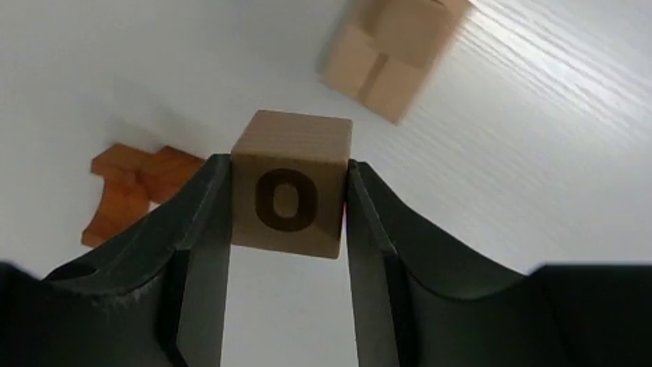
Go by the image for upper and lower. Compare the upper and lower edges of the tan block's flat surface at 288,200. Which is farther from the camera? the lower edge
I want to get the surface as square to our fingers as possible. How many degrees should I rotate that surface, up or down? turn it down by 31 degrees
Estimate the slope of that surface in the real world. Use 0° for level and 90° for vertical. 6 degrees
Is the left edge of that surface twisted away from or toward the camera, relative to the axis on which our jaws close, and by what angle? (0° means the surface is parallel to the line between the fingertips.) away from the camera by 7 degrees
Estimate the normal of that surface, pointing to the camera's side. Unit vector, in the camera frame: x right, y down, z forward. [-0.06, 0.46, -0.89]
